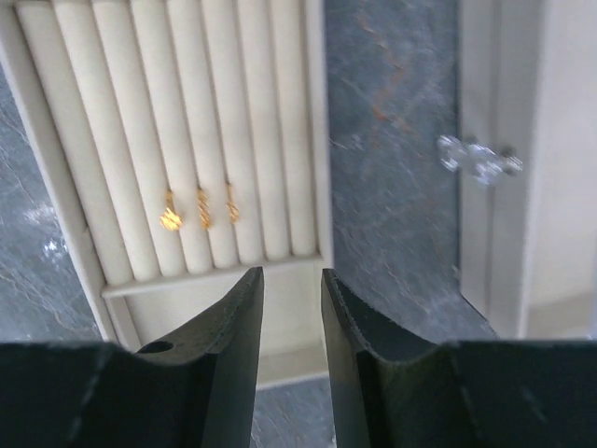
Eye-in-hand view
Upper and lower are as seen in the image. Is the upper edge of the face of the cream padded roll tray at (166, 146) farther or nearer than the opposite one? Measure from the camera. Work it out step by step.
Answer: Normal (right, down, forward): [0.19, 0.37, -0.91]
Result: nearer
